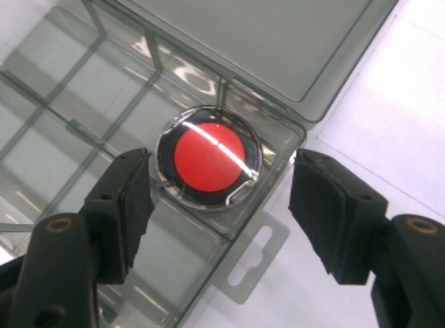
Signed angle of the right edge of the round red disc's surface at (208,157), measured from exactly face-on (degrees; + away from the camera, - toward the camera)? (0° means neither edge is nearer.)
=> 0
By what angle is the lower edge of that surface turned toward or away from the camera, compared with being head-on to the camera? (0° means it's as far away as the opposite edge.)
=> Toward by 12 degrees
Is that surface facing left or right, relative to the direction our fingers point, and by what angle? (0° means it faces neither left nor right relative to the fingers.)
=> Left by 3 degrees
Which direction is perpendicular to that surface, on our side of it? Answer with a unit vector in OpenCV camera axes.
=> x=0.04, y=-0.18, z=-0.98
